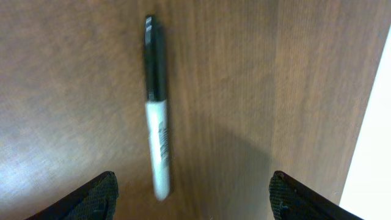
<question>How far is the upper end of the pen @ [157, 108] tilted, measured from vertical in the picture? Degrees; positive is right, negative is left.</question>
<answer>-3</answer>
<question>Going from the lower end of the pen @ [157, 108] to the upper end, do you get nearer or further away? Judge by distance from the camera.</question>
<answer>Nearer</answer>
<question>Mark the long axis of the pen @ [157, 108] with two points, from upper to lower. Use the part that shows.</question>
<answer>[153, 15] and [161, 200]</answer>
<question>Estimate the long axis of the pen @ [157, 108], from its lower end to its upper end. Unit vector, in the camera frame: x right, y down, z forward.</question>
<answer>(0.03, -0.93, -0.37)</answer>
